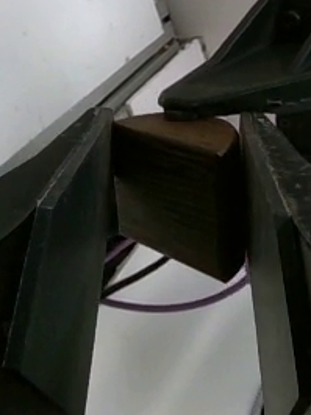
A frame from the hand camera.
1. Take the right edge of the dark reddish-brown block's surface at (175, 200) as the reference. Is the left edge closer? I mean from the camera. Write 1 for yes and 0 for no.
0
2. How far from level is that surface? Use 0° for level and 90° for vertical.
83°.
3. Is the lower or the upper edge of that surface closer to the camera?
Upper.
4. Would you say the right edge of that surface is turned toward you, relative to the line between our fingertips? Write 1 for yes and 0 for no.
1
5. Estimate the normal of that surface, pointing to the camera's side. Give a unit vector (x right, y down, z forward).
(-0.59, 0.36, -0.72)
